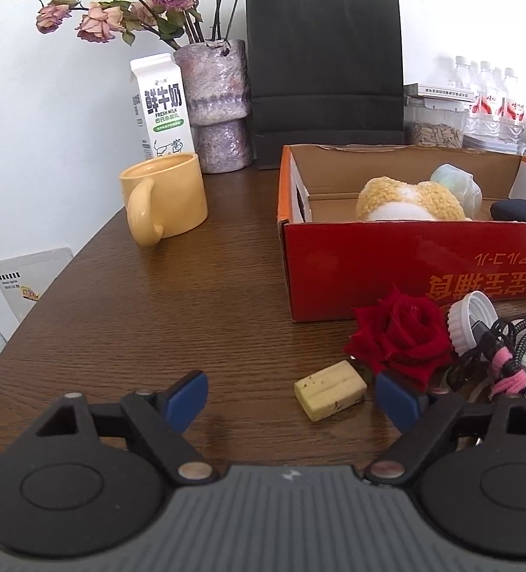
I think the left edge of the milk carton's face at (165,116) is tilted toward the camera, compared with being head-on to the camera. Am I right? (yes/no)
yes
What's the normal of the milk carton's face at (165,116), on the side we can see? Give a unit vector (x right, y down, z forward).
(0.54, 0.41, -0.73)
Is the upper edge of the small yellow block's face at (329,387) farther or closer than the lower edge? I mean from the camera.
farther
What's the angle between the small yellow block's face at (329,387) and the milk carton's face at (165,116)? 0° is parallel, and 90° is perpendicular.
88 deg
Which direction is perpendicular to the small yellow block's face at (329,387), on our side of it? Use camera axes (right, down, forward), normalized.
(-0.15, -0.79, -0.59)
